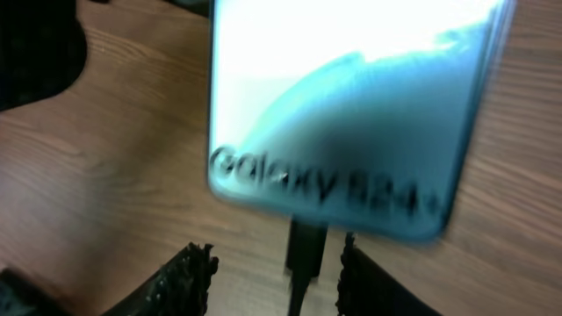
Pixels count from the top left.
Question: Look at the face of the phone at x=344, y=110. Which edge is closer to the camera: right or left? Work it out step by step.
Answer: Normal (right, down, forward): x=-0.37, y=0.23, z=-0.90
Result: The right edge

